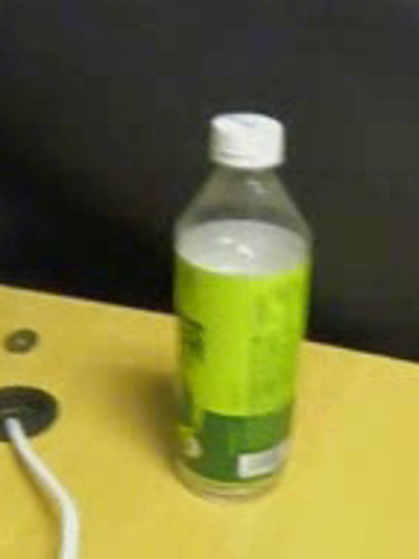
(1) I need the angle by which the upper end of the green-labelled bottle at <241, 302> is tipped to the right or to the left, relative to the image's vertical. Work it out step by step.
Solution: Ends: upper <244, 112>; lower <234, 493>
Result: Right by 1 degree
